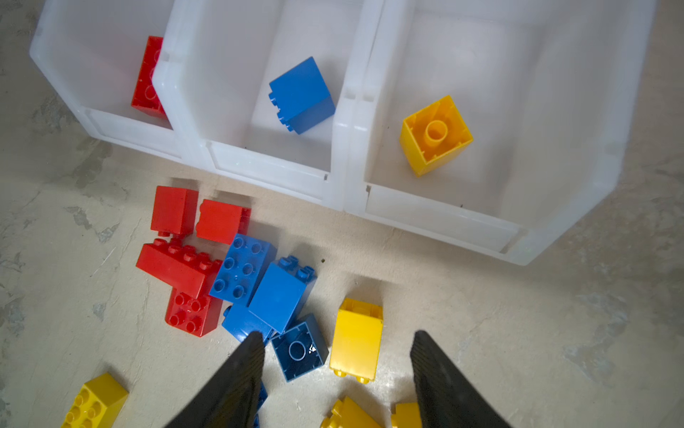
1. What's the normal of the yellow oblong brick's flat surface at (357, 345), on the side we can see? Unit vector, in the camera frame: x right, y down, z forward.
x=-0.16, y=-0.07, z=-0.99
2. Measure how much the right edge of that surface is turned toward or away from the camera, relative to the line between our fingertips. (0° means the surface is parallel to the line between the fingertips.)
10° toward the camera.
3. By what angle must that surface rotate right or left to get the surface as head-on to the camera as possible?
Turn it 6° right.
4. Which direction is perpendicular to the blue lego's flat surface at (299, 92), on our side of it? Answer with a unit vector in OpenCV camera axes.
x=-0.13, y=-0.04, z=-0.99
